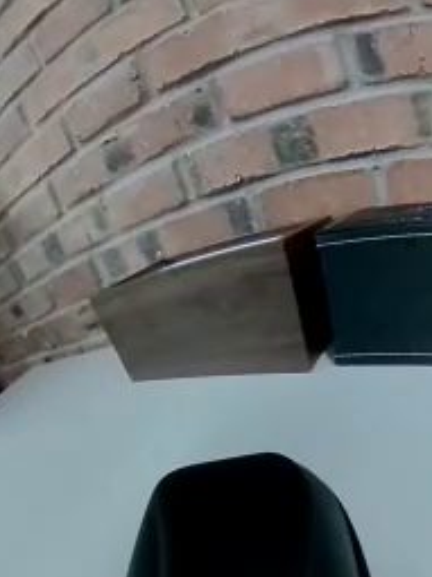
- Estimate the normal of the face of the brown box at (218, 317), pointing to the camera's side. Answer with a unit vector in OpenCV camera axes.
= [-0.47, 0.34, -0.81]
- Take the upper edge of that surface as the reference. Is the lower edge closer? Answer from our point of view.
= no
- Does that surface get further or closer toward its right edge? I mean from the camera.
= closer
